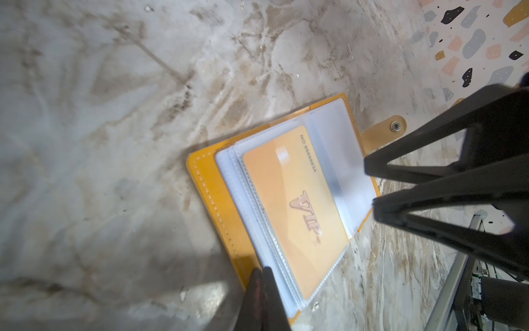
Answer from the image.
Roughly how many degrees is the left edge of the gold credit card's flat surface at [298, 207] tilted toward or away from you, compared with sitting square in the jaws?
33 degrees toward
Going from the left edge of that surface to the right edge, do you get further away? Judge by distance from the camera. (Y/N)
Y
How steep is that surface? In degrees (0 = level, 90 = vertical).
1 degree
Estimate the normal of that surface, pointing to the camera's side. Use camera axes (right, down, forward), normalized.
(0.58, -0.18, -0.80)
